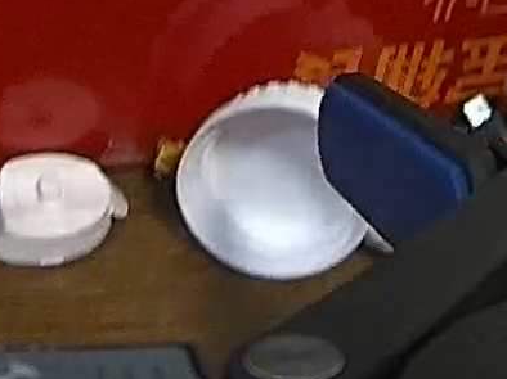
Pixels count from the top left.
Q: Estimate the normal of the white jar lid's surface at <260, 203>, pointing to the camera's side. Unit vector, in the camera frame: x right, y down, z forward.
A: (-0.12, 0.38, -0.92)
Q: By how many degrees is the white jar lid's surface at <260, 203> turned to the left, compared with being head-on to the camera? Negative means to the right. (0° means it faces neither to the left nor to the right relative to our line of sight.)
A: 7
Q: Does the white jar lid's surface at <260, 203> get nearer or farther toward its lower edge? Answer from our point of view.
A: farther
